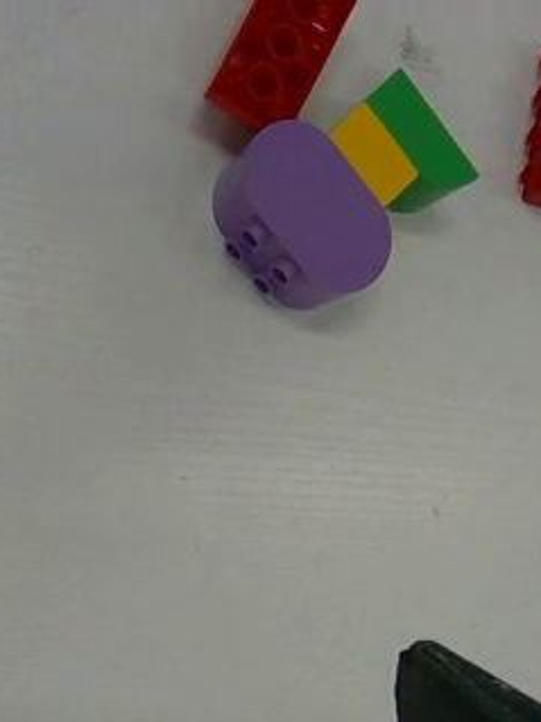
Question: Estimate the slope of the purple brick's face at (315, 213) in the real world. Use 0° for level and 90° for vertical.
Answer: 1 deg

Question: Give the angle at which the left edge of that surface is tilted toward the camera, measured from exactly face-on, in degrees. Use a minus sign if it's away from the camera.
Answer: 26

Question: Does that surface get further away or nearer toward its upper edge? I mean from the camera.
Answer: further away

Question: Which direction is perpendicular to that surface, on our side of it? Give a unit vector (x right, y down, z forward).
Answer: (0.38, -0.13, -0.92)

